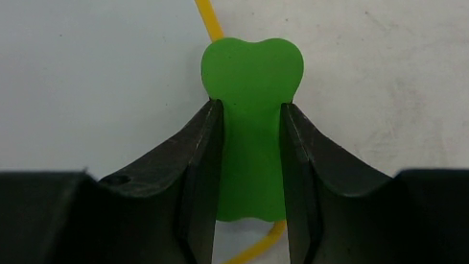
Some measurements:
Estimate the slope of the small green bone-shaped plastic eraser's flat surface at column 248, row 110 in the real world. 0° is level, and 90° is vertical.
29 degrees

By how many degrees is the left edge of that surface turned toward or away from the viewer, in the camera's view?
toward by 7 degrees

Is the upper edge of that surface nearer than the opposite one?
yes

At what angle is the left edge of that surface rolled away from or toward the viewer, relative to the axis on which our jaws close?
toward by 7 degrees

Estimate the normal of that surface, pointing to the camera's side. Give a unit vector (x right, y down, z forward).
x=0.08, y=0.21, z=-0.97

